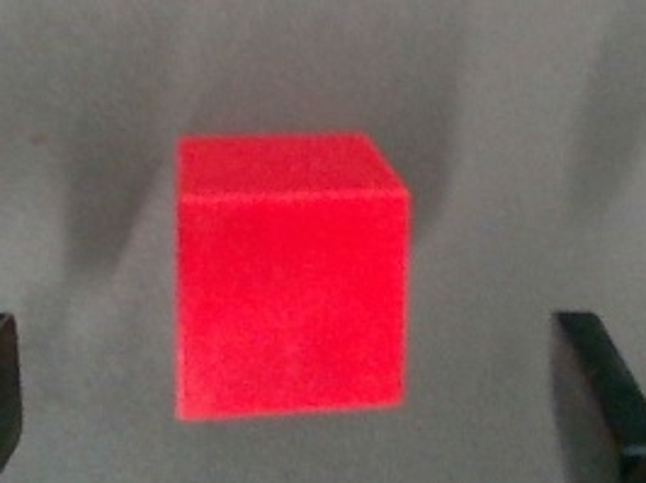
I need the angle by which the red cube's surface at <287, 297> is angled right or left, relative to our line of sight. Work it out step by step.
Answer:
Normal (right, down, forward): x=0.11, y=0.31, z=-0.94
Result: right by 4°
